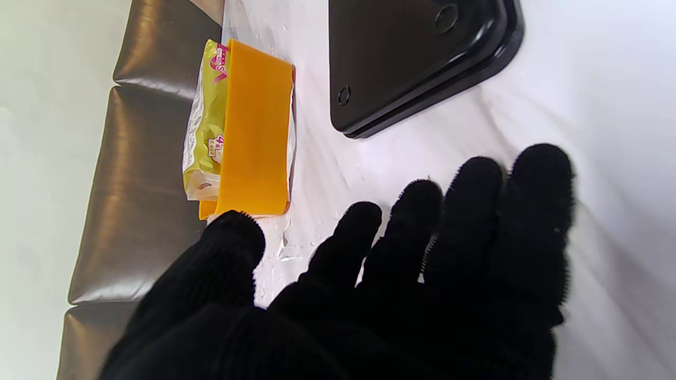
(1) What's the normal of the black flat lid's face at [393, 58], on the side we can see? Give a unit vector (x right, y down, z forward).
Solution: [-0.82, -0.07, -0.56]
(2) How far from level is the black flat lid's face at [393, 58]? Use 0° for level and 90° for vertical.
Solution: 3°.
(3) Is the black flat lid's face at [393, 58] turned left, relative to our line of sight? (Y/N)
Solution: Y
